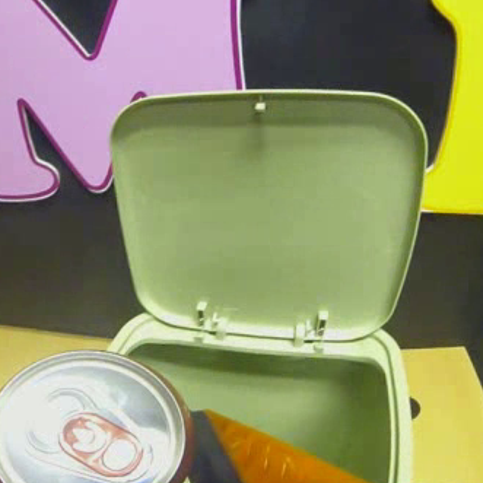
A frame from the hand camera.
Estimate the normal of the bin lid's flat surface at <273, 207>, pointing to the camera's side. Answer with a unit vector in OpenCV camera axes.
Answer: x=-0.15, y=0.50, z=-0.85
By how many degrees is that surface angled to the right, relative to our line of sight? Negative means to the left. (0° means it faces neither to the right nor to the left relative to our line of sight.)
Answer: -6
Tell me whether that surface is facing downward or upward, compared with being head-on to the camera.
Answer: Downward
